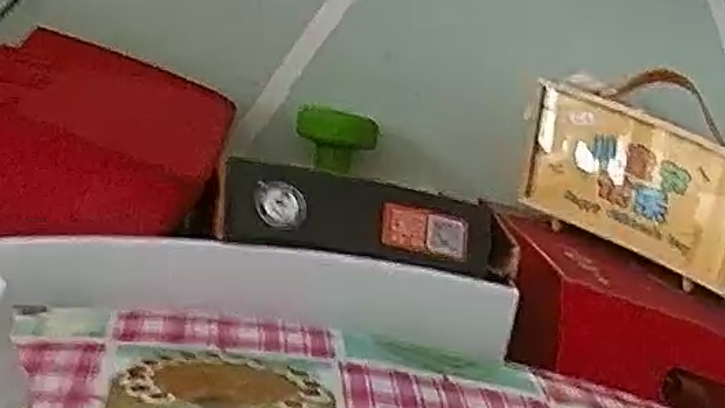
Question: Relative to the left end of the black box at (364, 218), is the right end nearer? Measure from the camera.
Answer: no

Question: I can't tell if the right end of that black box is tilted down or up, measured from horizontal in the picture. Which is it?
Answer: down

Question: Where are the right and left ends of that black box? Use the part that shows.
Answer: (509, 247) and (216, 201)

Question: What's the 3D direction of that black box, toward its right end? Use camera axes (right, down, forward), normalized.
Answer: x=0.96, y=0.11, z=0.26

